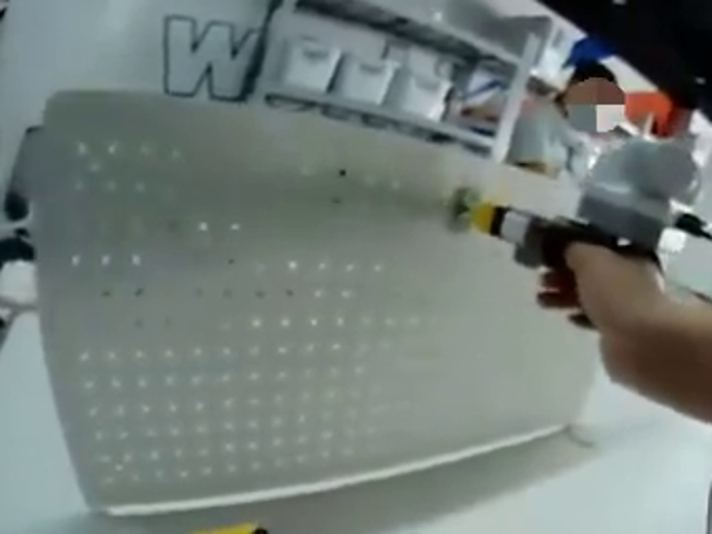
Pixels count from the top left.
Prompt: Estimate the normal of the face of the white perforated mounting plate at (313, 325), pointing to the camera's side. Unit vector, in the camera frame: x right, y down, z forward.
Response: (0.37, 0.34, -0.86)

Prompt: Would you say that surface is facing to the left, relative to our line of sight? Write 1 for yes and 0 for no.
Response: 0

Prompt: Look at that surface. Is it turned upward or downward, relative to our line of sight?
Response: downward

